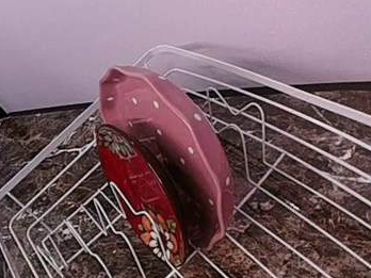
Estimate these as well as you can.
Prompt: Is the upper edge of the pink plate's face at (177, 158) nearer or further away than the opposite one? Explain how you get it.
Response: Normal (right, down, forward): x=-0.80, y=0.33, z=-0.50
Result: nearer

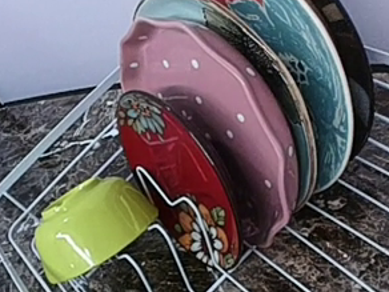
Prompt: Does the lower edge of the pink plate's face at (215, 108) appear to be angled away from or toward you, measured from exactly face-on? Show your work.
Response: Normal (right, down, forward): x=-0.77, y=0.48, z=-0.42
Result: away

